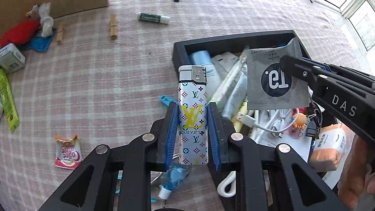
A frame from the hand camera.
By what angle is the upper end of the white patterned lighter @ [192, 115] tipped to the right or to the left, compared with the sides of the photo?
Right by 2°
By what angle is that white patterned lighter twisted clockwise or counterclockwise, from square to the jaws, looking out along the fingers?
CW by 2°
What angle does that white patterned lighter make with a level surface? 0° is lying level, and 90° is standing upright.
13°
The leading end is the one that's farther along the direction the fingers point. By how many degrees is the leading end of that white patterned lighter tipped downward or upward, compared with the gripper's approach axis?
Up by 59°
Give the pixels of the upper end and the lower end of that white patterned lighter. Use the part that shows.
[194, 65] and [191, 165]
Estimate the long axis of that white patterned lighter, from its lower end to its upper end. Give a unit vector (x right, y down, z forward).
[0.04, -1.00, 0.02]
